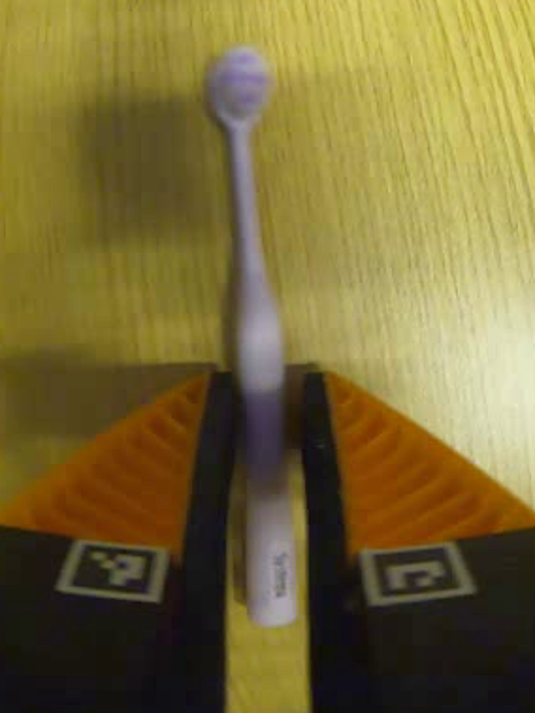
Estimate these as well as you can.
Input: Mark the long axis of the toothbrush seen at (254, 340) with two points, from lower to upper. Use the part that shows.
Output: (281, 625) and (235, 48)
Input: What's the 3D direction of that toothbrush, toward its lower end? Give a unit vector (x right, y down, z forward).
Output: x=0.07, y=0.99, z=0.10
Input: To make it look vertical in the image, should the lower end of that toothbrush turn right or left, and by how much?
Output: turn it 4 degrees left
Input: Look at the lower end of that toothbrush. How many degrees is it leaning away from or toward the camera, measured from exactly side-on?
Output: 6 degrees away from the camera
